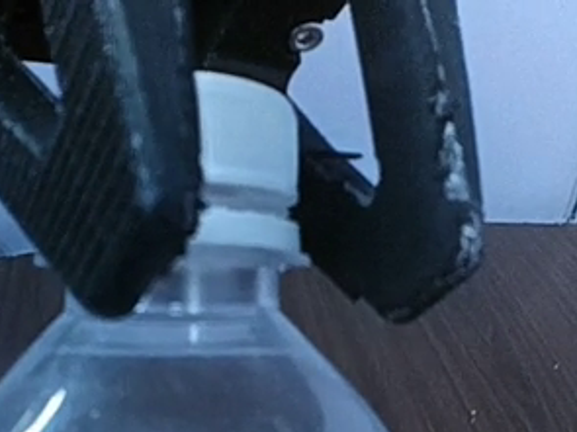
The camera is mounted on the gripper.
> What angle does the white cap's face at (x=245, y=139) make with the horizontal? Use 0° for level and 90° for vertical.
52 degrees
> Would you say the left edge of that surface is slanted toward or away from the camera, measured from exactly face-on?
Toward
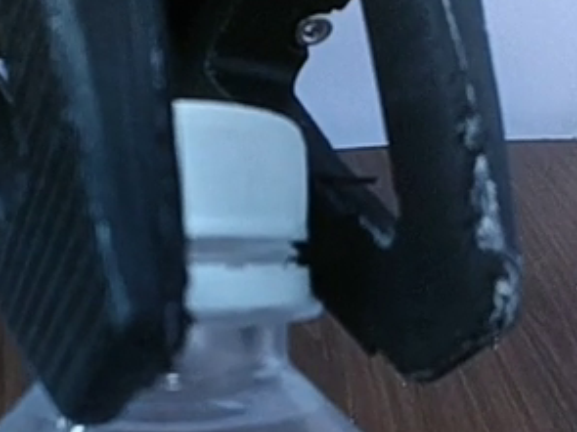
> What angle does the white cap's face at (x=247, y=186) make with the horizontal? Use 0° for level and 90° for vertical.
47 degrees
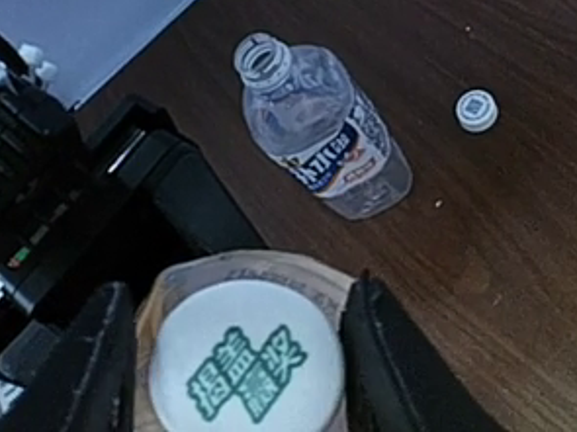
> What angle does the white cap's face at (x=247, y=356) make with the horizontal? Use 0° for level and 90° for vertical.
28 degrees
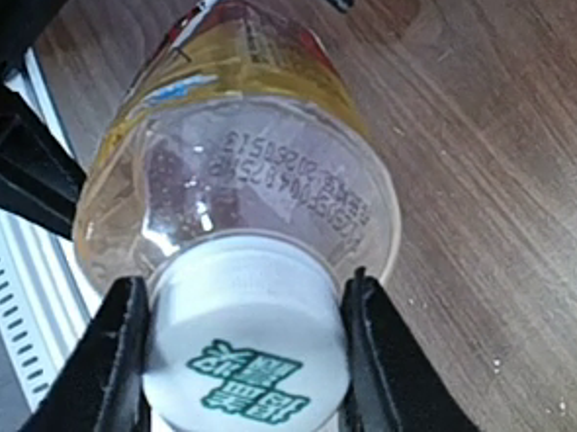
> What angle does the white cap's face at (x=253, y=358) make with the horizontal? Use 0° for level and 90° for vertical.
35 degrees
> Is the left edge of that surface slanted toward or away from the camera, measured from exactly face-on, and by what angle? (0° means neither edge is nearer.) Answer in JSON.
{"direction": "toward", "degrees": 6}
